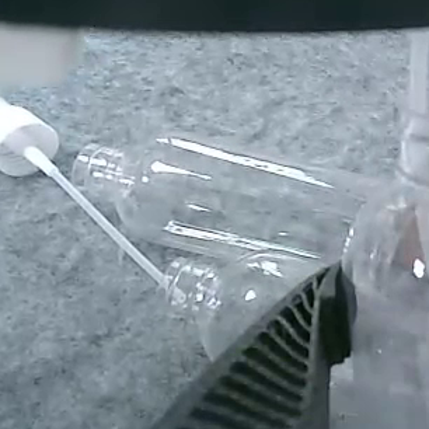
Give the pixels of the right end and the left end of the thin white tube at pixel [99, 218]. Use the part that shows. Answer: [166, 284] and [27, 147]
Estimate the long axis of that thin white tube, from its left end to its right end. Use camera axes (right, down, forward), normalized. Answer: x=0.61, y=0.58, z=-0.54
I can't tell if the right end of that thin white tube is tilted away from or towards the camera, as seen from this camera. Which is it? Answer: towards the camera
